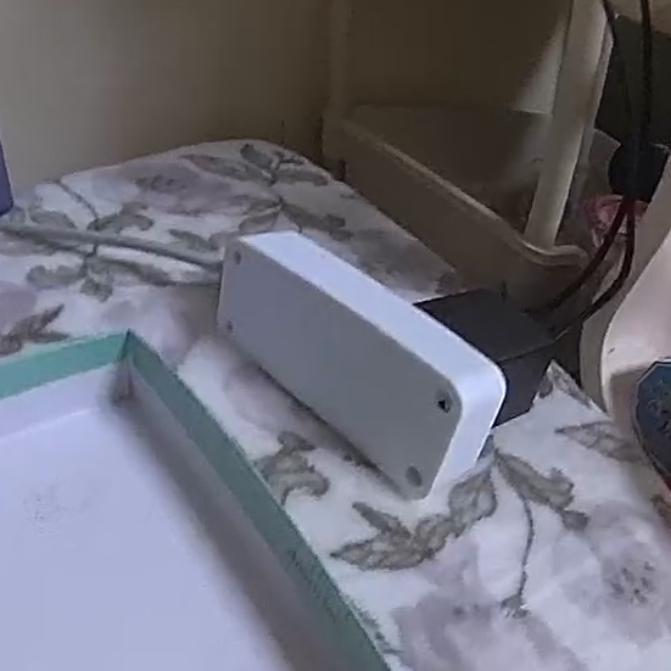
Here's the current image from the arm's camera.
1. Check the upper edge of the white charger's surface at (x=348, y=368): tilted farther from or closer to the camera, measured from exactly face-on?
Closer to the camera.
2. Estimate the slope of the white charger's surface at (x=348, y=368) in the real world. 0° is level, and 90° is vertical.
83°.
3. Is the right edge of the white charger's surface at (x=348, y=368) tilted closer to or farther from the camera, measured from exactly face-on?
Closer to the camera.
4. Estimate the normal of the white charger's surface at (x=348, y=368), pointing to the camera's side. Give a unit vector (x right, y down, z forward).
x=-0.67, y=0.20, z=-0.72
